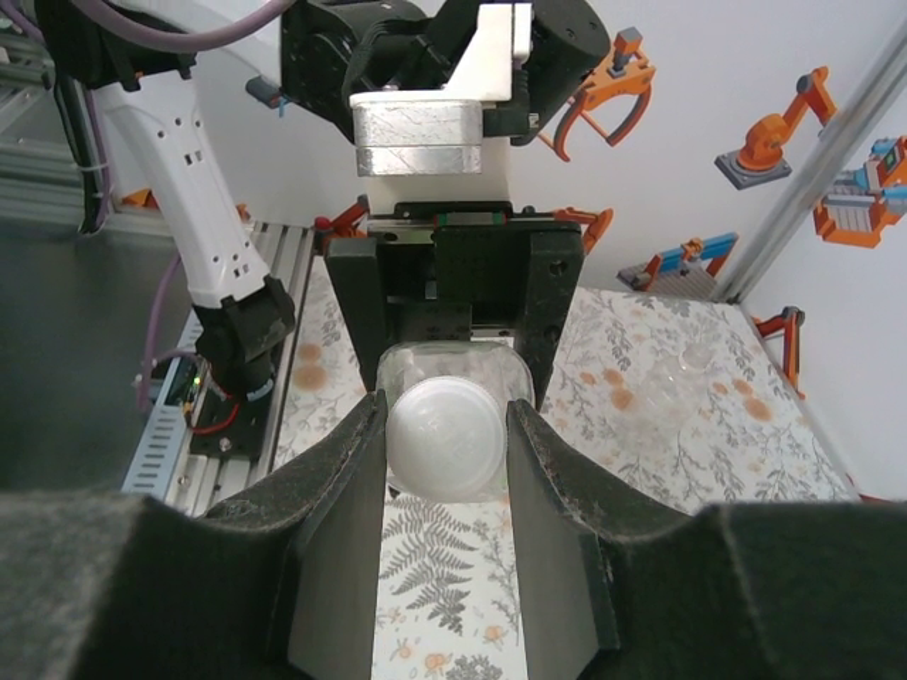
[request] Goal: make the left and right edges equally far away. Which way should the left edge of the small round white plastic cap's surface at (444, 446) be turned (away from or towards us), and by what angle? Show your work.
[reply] Normal (right, down, forward): x=0.02, y=0.13, z=-0.99
Result: 0 deg.
